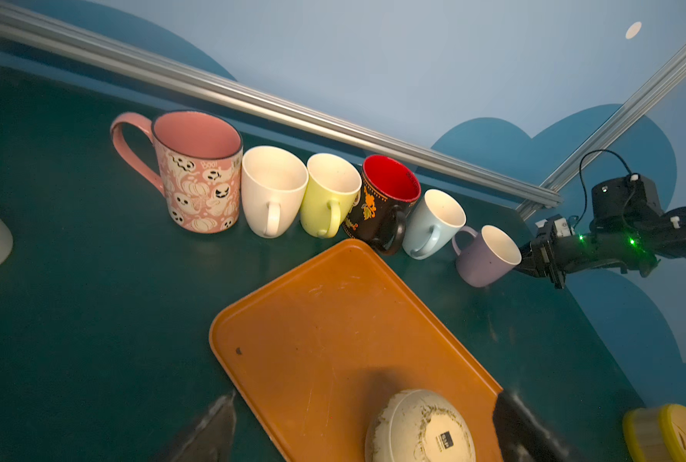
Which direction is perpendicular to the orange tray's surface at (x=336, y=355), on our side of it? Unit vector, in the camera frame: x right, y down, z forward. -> [0.33, -0.65, -0.69]
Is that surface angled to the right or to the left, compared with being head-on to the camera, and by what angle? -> 19 deg right
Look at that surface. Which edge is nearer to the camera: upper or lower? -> Lower
